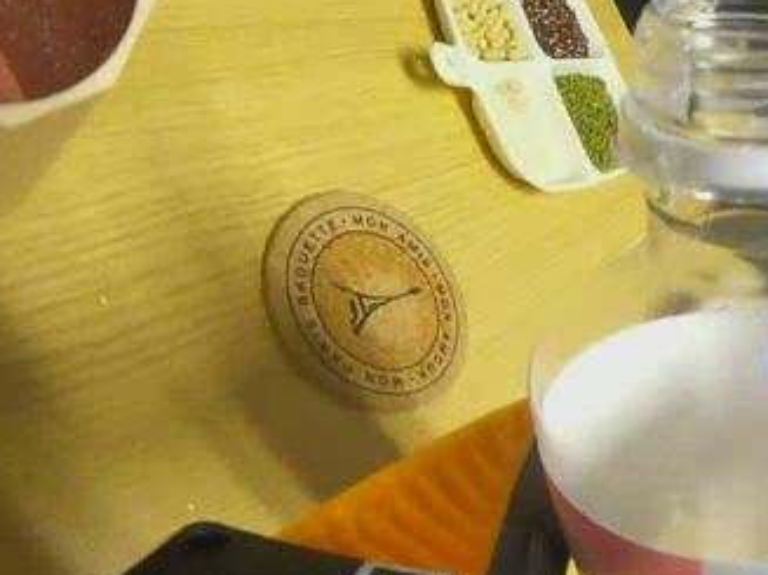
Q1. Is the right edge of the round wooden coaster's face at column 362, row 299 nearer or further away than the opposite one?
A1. Further away

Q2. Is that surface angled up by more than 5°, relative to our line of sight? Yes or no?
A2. Yes

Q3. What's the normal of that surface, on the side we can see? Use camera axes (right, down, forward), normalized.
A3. (0.56, -0.27, -0.78)

